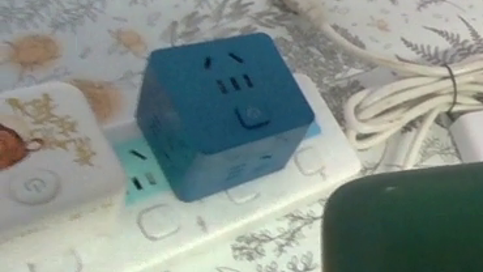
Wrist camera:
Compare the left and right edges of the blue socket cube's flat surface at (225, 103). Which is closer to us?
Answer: left
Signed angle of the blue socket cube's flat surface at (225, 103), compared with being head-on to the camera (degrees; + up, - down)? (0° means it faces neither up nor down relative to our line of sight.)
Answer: 29
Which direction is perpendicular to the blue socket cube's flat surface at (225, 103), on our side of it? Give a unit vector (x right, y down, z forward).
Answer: (0.20, -0.44, -0.87)
